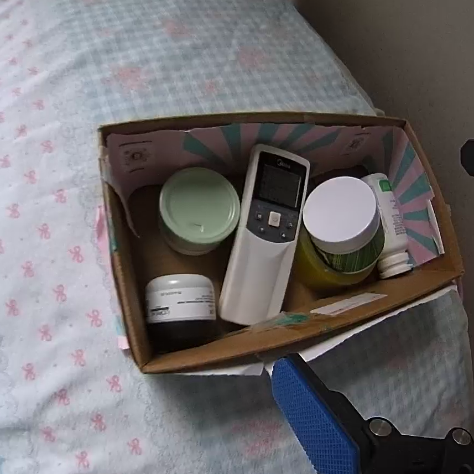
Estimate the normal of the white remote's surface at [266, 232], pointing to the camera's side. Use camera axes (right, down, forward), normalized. (0.36, 0.02, -0.93)
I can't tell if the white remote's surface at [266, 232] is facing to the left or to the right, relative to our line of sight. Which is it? right
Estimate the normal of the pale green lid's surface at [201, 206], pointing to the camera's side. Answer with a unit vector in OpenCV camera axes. (0.30, -0.29, -0.91)
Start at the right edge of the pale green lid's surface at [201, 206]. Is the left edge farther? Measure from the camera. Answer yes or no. no
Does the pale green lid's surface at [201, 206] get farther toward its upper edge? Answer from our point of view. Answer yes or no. yes
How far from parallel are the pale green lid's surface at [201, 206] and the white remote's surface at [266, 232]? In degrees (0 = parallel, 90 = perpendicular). 18°
